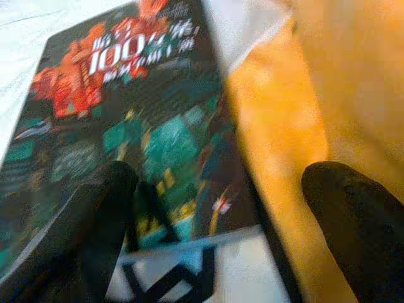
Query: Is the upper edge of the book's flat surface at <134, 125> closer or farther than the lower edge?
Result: Farther.
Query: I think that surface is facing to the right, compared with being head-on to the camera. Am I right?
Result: No.
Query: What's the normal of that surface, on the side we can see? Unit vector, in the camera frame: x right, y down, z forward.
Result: [-0.28, -0.49, -0.83]
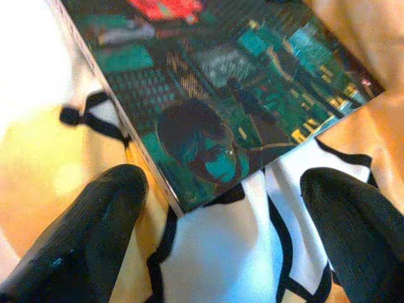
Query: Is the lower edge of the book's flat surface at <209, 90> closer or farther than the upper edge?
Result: Closer.
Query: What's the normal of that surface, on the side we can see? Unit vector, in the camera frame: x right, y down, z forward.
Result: [0.31, -0.38, -0.88]
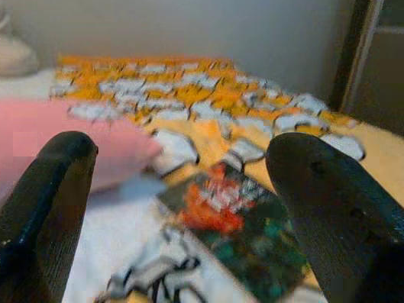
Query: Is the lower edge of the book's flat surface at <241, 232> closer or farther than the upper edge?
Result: Closer.
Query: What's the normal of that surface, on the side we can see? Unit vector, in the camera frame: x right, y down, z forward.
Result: [0.01, -0.81, -0.59]
